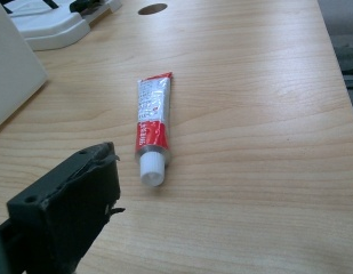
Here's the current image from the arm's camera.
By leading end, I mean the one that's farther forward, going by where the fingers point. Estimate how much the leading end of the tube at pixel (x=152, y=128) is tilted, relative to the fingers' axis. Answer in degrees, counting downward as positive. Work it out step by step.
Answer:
Ends: upper (x=153, y=71); lower (x=152, y=185)
Axis, lower to upper (right, down, forward): [-0.06, -0.65, 0.75]
Fingers: [0.15, -0.30, 0.94]
Result: -24
